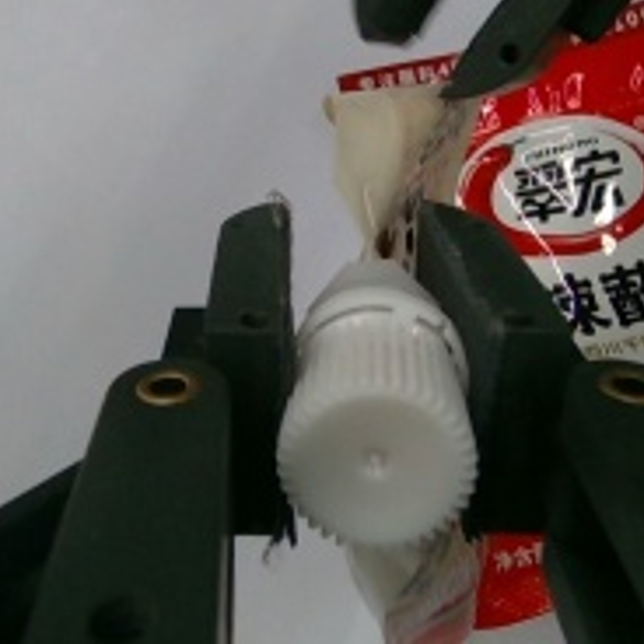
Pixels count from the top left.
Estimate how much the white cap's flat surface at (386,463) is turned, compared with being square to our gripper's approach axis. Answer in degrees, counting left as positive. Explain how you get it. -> Normal (right, down, forward): x=-0.05, y=0.39, z=-0.92
Fingers: x=-0.06, y=-0.42, z=0.91
Result: 6
